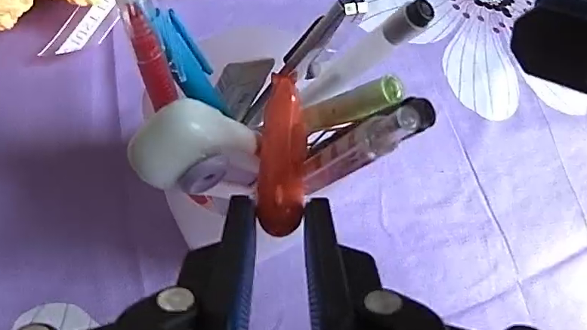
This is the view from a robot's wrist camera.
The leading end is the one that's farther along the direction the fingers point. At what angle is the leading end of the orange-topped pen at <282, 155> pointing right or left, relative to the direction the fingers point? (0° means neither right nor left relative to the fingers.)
Right by 1 degree.
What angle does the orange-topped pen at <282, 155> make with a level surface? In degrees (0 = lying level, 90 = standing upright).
12 degrees.
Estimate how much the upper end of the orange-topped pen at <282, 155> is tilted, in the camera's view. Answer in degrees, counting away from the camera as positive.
38
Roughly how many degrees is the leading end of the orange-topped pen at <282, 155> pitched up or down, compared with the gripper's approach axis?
Up by 30 degrees.
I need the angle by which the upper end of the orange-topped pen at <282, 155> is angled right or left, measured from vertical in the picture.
Right by 1 degree.
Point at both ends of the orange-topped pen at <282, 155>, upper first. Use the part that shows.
<284, 74> and <280, 236>
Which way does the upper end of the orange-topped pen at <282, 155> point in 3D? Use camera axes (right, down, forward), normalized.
[0.00, -0.81, 0.58]
